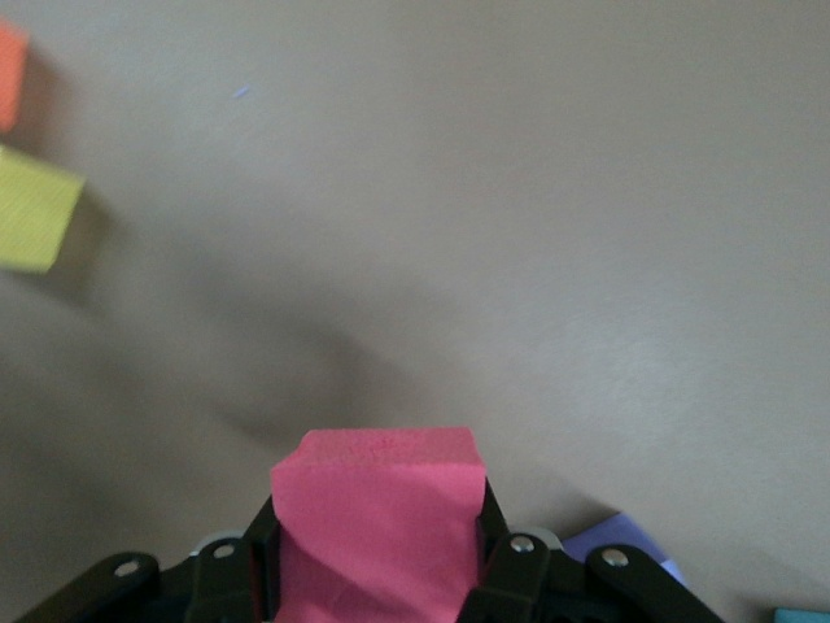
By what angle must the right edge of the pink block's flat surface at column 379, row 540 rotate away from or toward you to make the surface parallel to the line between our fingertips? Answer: turn it away from me by 1 degree
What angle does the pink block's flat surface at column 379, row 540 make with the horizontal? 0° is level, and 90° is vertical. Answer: 4 degrees
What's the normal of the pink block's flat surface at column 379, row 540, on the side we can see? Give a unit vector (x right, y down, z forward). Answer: (-0.01, 0.01, -1.00)
